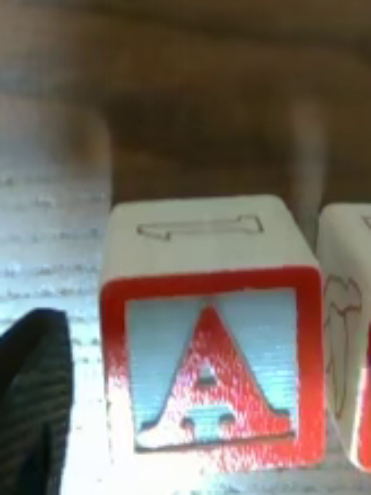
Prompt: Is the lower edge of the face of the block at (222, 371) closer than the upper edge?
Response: no

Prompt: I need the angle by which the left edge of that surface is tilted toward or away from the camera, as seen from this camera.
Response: 7 degrees toward

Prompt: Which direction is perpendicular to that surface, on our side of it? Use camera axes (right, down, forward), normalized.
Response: (0.05, 0.36, -0.93)

